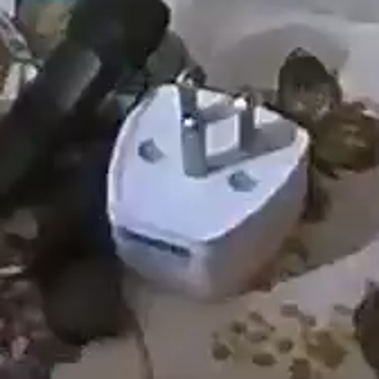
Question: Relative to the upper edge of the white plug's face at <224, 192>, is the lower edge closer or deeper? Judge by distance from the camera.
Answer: Closer

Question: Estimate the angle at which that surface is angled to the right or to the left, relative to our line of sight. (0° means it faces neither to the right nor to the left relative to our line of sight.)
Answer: 3 degrees left

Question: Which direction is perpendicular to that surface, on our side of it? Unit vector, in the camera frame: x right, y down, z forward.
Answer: [-0.06, -0.52, -0.85]

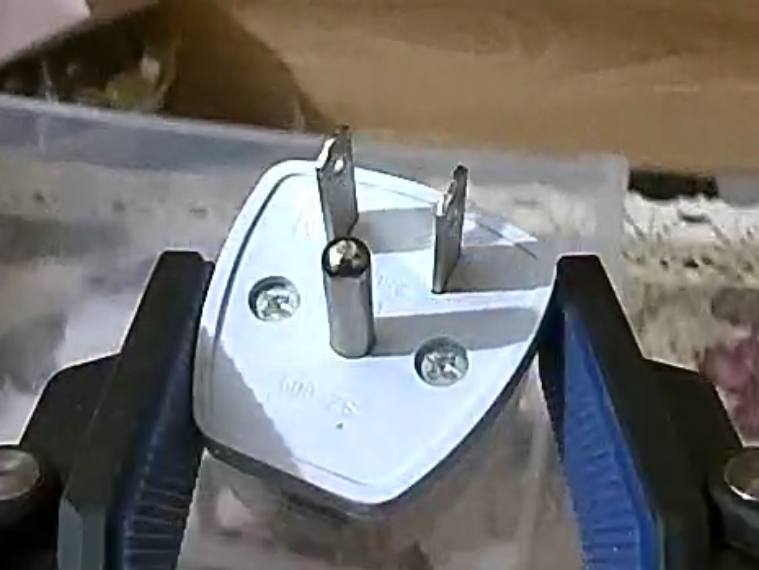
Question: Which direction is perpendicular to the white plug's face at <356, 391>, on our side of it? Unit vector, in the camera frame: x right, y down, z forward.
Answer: [-0.15, -0.48, -0.86]

